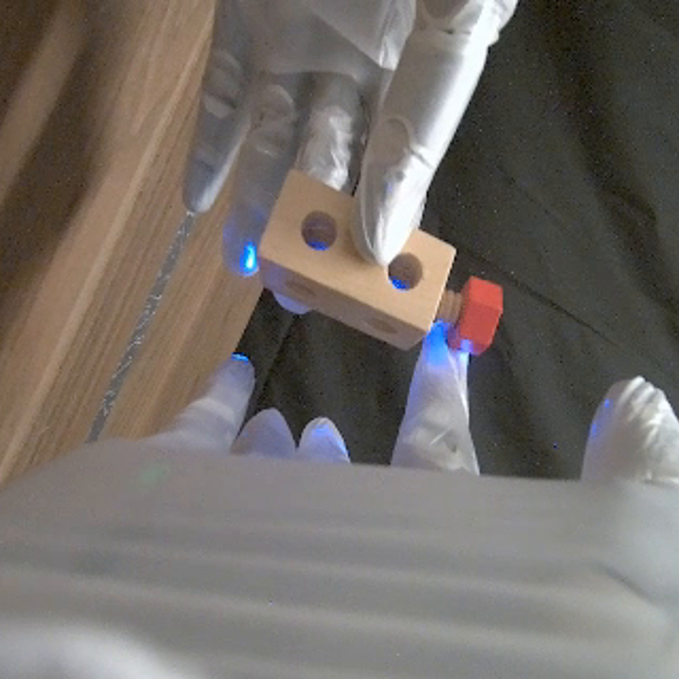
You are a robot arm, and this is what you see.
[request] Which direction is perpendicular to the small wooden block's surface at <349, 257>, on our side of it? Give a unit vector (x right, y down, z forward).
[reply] x=0.09, y=-0.21, z=-0.97
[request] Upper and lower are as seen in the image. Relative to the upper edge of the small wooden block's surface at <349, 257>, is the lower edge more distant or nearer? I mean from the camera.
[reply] Nearer
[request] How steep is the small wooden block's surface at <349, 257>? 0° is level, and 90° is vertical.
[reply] 86°
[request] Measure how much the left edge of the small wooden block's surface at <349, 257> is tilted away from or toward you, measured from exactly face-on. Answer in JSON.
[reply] {"direction": "toward", "degrees": 7}
